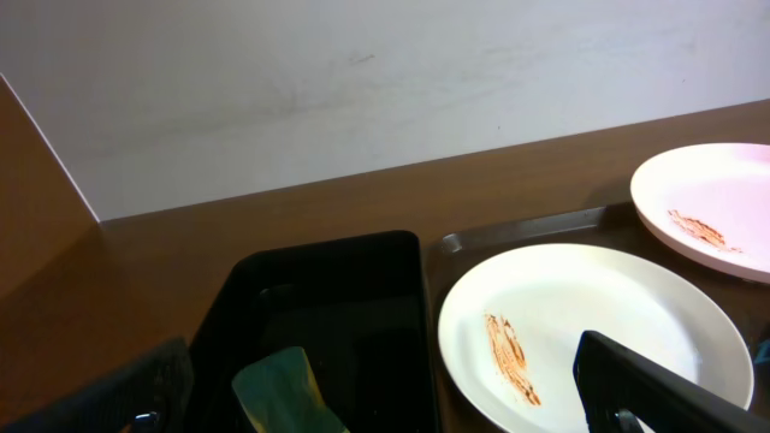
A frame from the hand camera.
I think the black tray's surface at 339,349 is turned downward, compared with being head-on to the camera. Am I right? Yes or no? No
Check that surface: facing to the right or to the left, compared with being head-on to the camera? Left
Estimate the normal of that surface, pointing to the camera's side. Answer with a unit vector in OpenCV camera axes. (-0.21, -0.85, -0.49)
